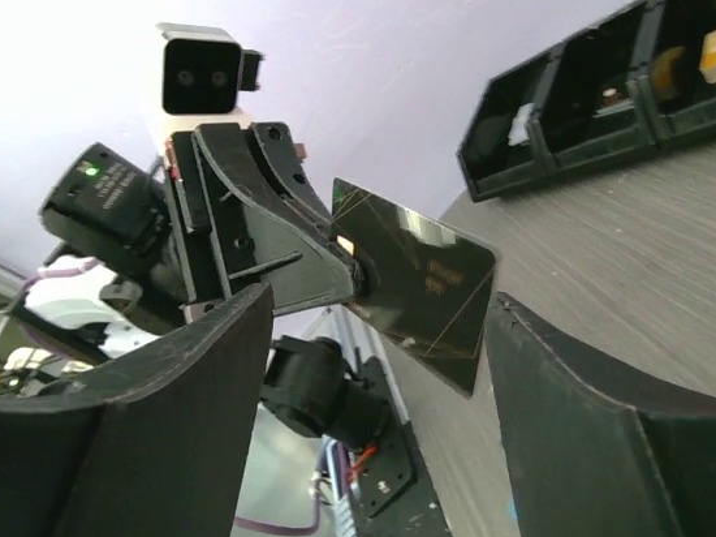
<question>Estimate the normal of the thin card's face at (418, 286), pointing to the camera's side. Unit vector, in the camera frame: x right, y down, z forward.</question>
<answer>x=-0.79, y=0.19, z=-0.58</answer>
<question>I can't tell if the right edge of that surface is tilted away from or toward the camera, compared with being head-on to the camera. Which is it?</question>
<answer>toward</answer>
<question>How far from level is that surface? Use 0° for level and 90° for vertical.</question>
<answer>44°</answer>
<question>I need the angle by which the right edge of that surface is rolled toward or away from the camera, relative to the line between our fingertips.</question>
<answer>49° toward</answer>
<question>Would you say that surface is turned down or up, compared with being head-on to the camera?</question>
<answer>down</answer>
